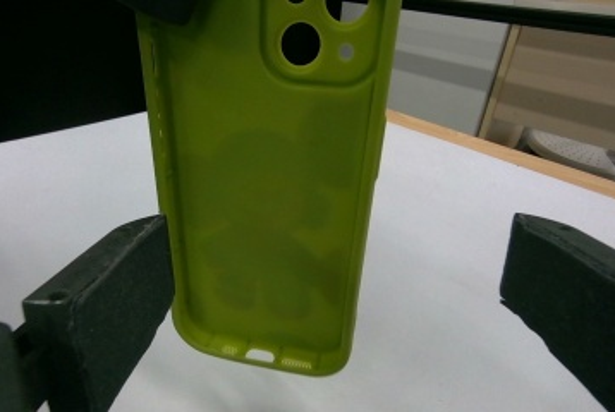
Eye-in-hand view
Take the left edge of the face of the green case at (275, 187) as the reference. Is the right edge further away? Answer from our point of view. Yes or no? no
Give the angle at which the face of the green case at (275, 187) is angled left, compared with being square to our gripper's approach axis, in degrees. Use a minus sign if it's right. 11
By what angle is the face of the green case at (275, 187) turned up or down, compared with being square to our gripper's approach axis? 5° down
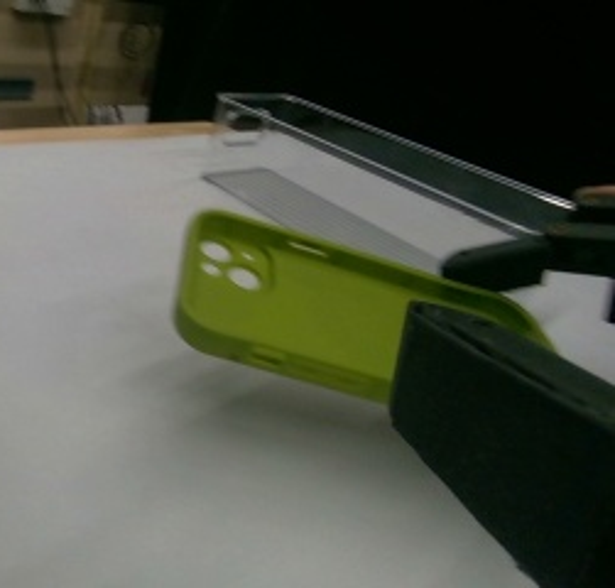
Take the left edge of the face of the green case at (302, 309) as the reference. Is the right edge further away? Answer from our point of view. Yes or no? yes
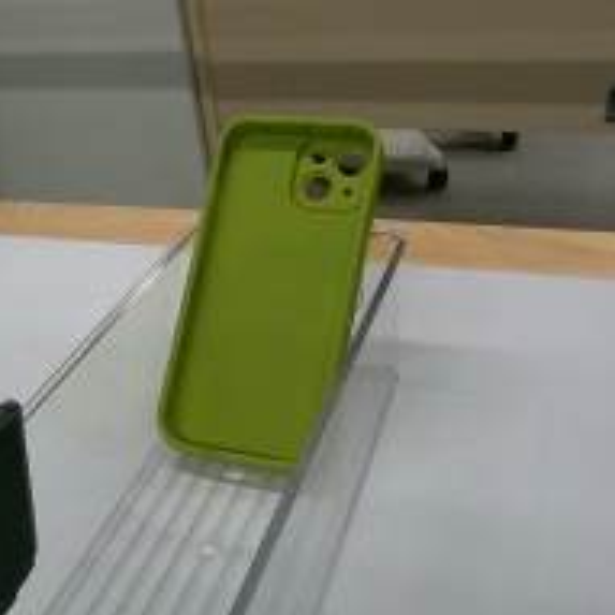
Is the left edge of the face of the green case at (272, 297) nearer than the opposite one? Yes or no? no
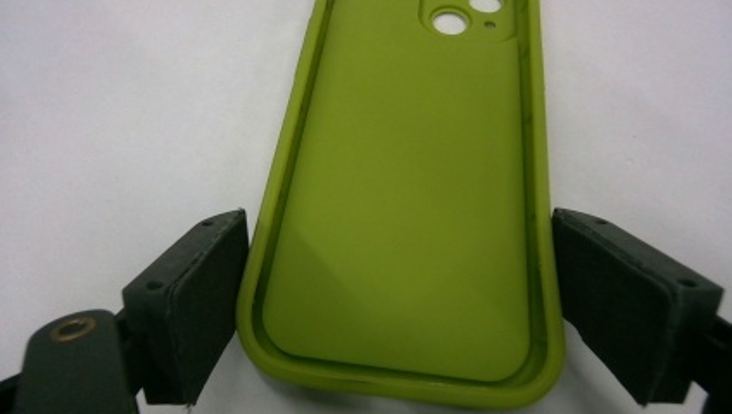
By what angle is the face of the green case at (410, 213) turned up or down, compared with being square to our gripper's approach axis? 41° up
